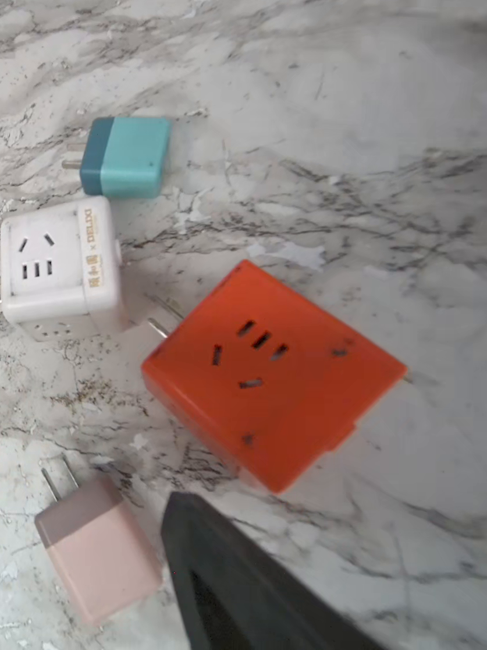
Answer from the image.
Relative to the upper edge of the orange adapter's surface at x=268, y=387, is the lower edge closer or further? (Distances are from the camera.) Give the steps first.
Normal (right, down, forward): (0.13, -0.30, -0.95)
Result: Closer.
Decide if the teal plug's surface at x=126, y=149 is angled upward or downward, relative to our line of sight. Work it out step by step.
Normal (right, down, forward): (0.15, -0.26, -0.95)
Result: Up.
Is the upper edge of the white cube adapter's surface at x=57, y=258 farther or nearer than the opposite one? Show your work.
Normal (right, down, forward): (0.14, -0.28, -0.95)
Result: Farther.
